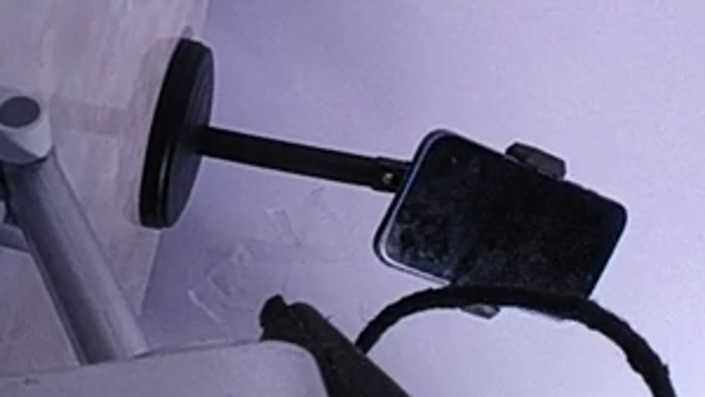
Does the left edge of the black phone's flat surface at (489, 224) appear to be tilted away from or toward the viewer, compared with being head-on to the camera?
toward the viewer
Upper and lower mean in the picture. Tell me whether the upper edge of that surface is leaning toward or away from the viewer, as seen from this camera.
toward the viewer
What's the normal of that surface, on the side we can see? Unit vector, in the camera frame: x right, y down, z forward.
(0.27, 0.36, -0.89)
